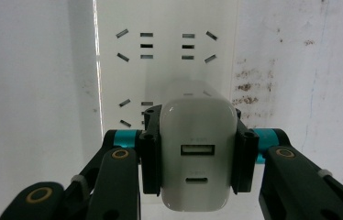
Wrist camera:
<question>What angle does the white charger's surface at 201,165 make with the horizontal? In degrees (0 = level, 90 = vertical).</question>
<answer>3 degrees.</answer>
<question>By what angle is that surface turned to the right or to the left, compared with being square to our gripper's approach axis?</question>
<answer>1 degree to the right.</answer>
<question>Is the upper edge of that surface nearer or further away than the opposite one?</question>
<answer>Nearer.</answer>
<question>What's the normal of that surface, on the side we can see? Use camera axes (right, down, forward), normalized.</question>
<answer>(0.03, 0.26, -0.96)</answer>
